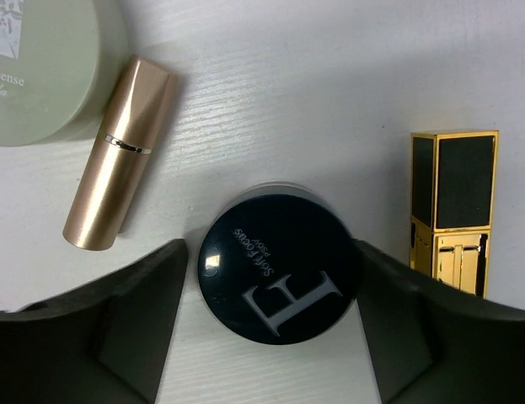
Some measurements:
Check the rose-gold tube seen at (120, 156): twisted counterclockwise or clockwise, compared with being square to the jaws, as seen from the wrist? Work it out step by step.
Ends: upper (156, 64); lower (85, 249)
Axis, lower to upper (right, down, forward): x=0.45, y=-0.85, z=-0.26
Fingers: x=0.02, y=-0.76, z=0.65
Result: clockwise
